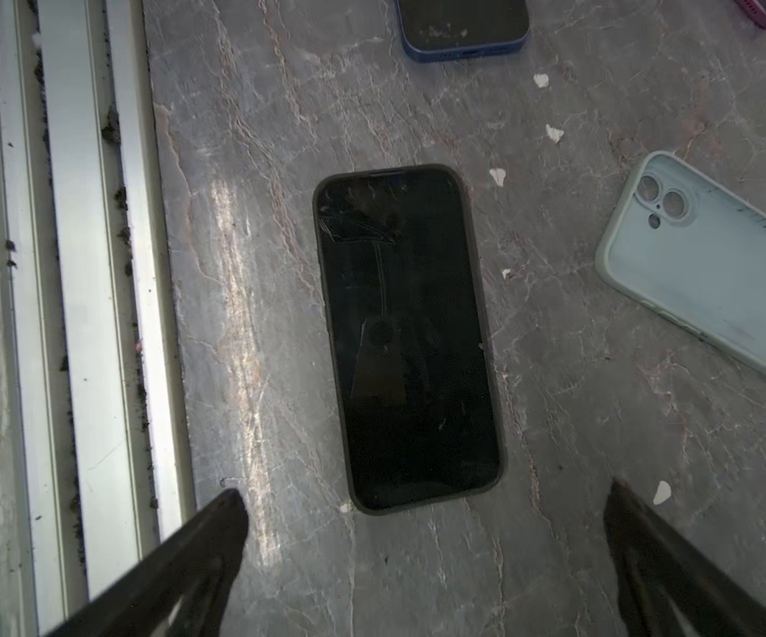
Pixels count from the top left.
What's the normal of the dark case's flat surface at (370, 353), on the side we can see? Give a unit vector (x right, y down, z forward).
x=0.10, y=-0.04, z=-0.99
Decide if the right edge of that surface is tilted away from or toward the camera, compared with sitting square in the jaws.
away
